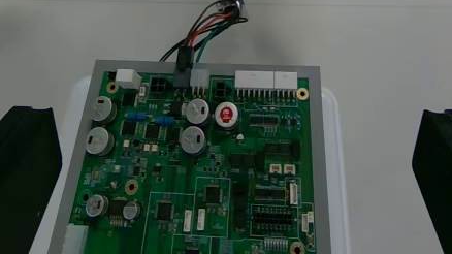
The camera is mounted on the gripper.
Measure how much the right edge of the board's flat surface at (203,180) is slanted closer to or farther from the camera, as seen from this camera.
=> Closer to the camera by 9 degrees.
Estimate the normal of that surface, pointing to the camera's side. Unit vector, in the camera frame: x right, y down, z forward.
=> x=-0.11, y=-0.15, z=-0.98
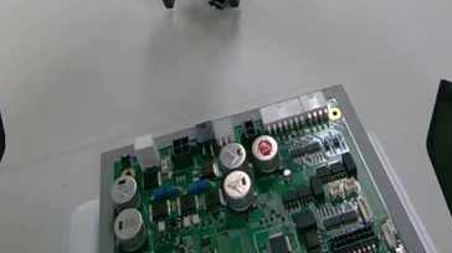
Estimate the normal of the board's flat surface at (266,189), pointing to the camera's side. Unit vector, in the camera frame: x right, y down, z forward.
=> x=-0.16, y=-0.54, z=-0.82
